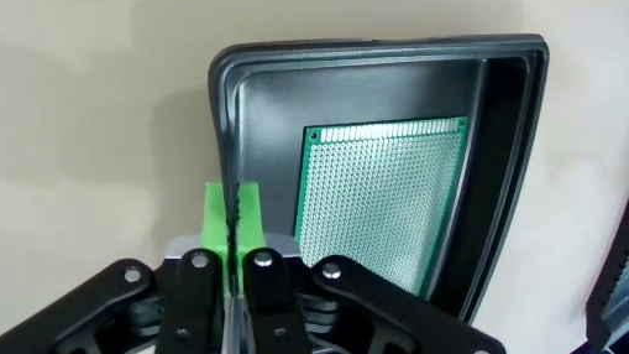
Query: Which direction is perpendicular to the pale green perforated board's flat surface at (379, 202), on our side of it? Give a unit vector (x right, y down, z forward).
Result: [0.27, 0.50, -0.82]
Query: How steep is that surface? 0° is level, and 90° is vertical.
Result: 3 deg.
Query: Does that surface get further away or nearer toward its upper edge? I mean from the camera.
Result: Nearer.
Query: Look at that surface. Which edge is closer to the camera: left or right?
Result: The left edge.
